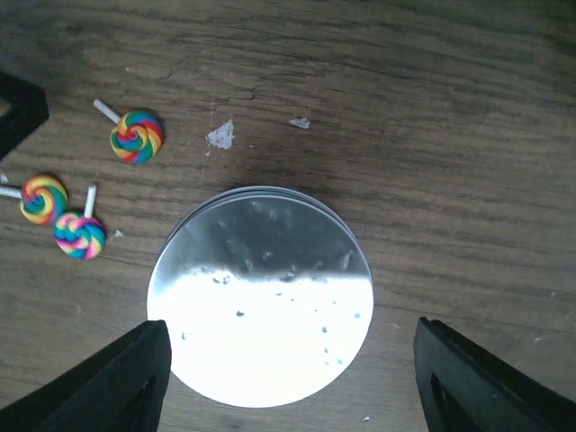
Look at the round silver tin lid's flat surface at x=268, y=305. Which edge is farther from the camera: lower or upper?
lower

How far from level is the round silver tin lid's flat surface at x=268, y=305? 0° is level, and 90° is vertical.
2 deg

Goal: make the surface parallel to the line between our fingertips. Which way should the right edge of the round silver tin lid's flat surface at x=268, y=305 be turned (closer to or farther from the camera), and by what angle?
turn it closer to the camera by 2 deg

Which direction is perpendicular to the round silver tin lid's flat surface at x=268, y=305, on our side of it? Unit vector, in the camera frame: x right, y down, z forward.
(0.03, 0.15, -0.99)

